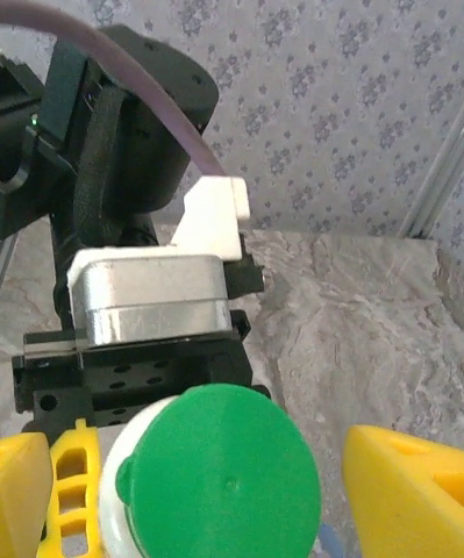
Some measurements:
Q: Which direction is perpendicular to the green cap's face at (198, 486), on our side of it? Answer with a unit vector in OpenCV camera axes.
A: (0.29, -0.40, -0.87)
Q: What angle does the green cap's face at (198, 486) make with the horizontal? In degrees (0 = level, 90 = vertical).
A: 26°
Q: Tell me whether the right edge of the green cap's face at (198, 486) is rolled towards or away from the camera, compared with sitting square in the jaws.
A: away from the camera
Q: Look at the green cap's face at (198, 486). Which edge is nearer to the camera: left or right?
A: the left edge
